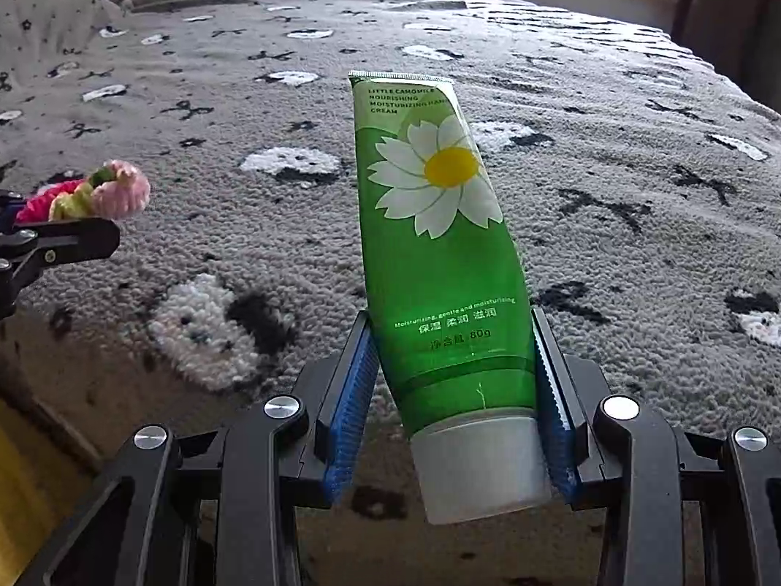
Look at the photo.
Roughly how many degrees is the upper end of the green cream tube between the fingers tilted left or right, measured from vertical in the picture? 13° left
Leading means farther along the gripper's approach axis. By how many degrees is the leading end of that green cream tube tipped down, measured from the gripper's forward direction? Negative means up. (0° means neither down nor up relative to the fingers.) -33
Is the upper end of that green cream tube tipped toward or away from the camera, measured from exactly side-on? away
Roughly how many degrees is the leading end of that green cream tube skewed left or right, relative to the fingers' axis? 13° left
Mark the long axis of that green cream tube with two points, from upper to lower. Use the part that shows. [394, 62] and [496, 516]
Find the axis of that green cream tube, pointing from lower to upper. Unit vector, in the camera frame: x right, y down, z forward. [-0.11, -0.83, 0.54]
